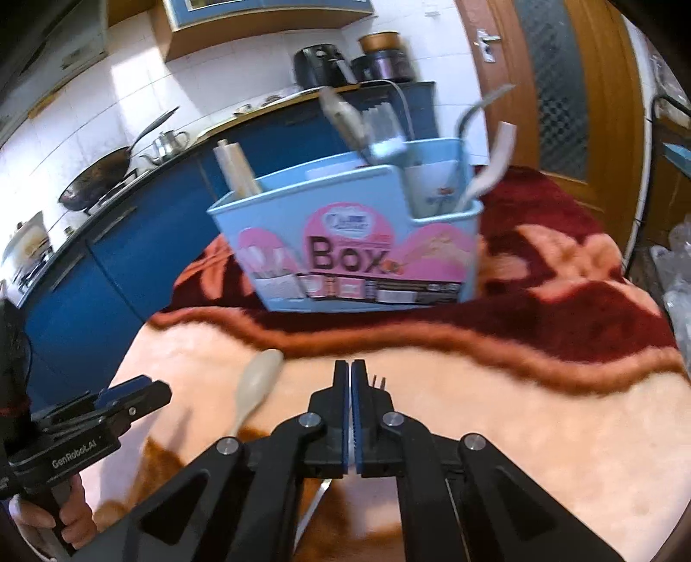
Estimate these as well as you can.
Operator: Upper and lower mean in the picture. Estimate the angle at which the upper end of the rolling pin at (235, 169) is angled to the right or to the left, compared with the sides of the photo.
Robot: left by 25 deg
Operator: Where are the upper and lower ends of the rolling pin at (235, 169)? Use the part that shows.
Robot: (222, 139) and (250, 199)
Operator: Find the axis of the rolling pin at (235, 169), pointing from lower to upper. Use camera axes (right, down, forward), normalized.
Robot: [-0.43, -0.88, -0.20]
